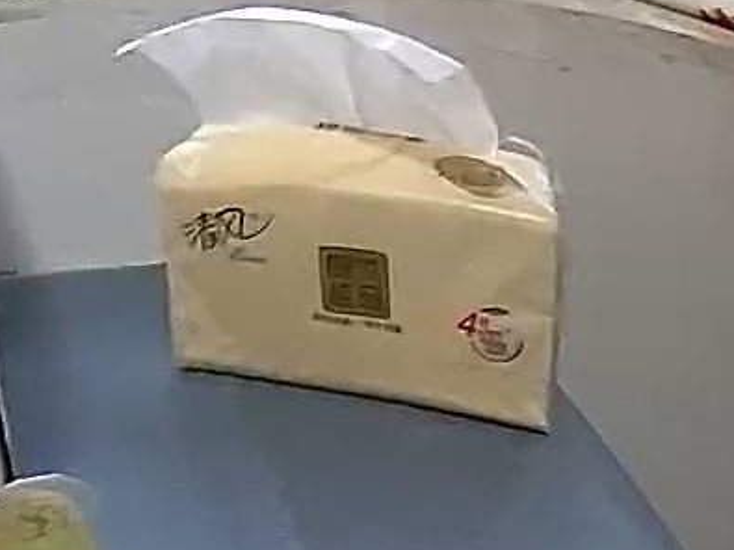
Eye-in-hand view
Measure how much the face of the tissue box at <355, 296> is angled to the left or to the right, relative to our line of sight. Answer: 8° left
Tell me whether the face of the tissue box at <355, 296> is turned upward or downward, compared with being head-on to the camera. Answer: Down
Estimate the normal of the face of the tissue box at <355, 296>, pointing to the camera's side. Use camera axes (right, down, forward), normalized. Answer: (-0.12, 0.29, -0.95)
